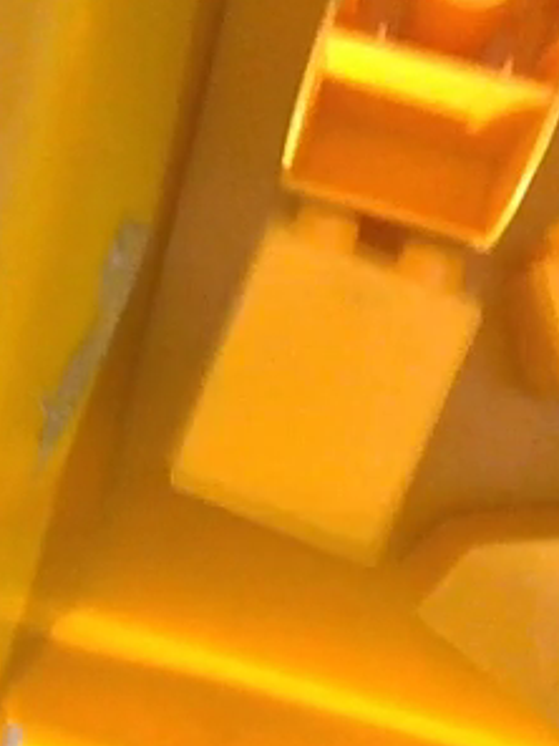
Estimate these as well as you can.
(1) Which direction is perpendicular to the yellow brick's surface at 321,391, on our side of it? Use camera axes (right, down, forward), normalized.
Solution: (0.01, 0.00, -1.00)
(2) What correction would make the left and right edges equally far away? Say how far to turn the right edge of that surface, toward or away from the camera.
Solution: Turn it toward the camera by 3 deg
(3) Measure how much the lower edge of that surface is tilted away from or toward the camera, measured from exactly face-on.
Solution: Away by 1 deg
